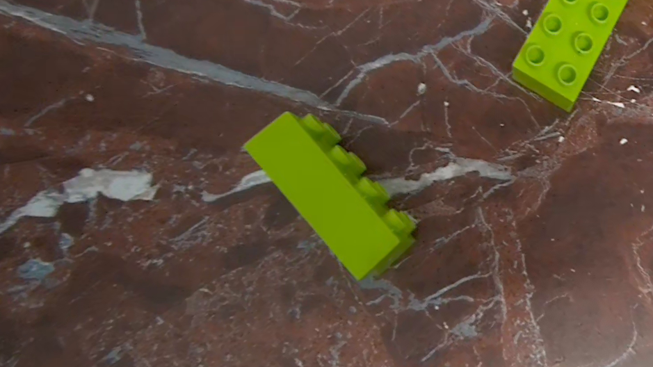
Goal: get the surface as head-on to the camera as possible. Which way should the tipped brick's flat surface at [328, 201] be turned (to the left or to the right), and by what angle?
Turn it right by 20 degrees.

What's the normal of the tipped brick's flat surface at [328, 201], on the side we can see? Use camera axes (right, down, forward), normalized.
[-0.34, -0.10, -0.94]

